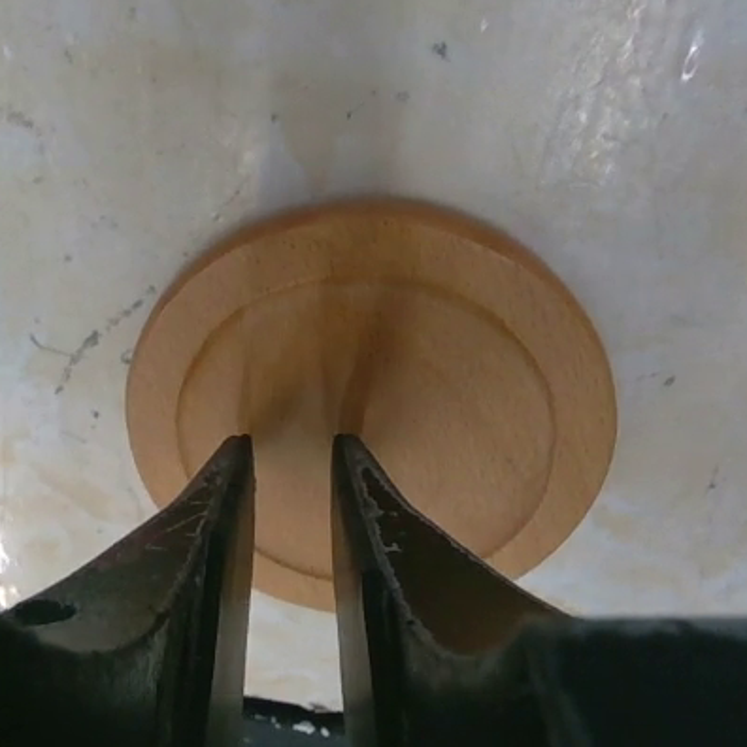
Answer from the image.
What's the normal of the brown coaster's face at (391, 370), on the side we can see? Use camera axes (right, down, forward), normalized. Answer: x=-0.06, y=0.52, z=-0.85
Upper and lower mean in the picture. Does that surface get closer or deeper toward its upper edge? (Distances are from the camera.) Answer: closer
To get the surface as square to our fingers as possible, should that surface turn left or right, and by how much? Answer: turn it 8° right
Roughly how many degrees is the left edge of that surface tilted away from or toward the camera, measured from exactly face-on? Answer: 3° away from the camera
